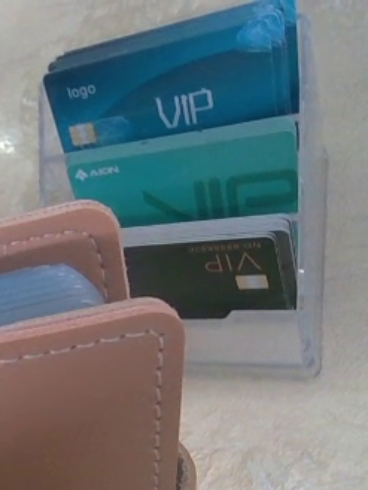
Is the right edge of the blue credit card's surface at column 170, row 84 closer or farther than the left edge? closer
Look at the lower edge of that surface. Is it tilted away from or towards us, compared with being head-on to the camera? away
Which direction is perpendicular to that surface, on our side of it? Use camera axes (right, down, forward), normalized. x=-0.22, y=0.44, z=-0.87
